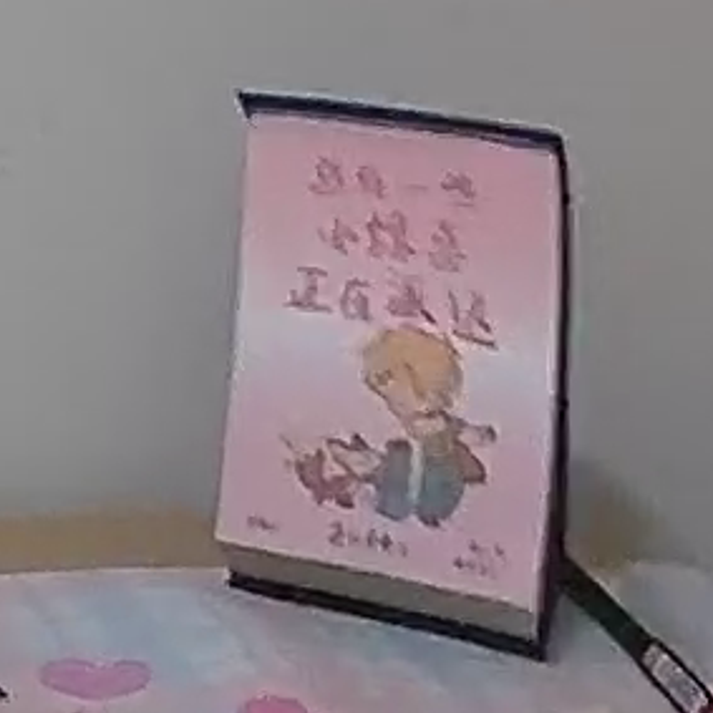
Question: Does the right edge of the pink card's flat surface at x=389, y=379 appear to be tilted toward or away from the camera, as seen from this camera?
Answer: Toward the camera

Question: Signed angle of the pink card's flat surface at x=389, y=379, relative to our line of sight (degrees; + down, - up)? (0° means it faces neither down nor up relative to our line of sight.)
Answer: -16

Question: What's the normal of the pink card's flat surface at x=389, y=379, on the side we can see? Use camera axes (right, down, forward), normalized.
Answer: x=-0.16, y=-0.28, z=-0.95

